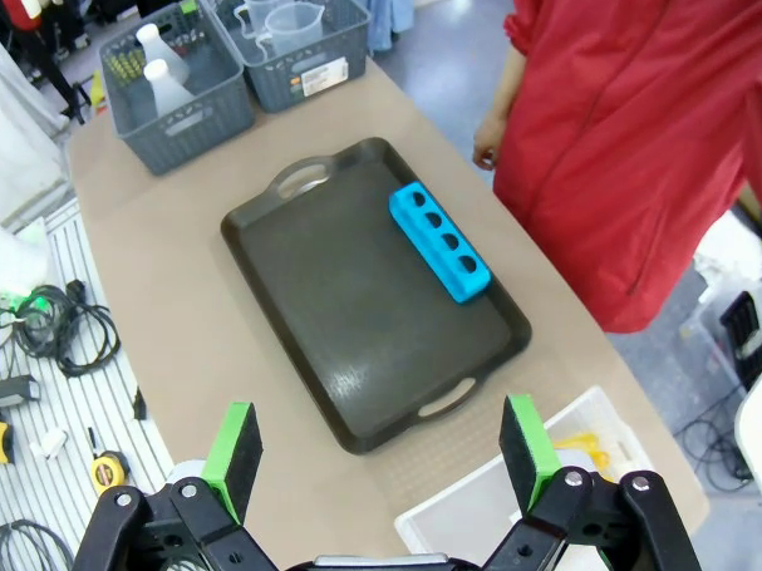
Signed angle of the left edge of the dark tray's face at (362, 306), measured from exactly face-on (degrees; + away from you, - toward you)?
3
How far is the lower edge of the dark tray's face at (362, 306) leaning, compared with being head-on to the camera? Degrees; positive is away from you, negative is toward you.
-18
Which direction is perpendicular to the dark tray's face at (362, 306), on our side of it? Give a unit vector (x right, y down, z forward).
x=-0.01, y=-0.35, z=-0.94
